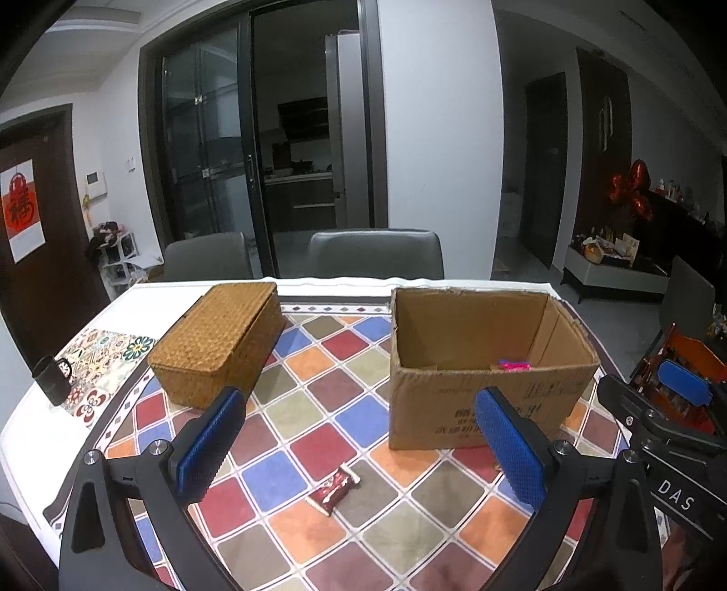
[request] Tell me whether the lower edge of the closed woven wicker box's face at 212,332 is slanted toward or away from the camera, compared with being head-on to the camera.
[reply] Toward
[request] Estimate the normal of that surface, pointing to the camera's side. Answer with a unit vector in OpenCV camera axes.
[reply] (-0.04, -0.87, -0.49)
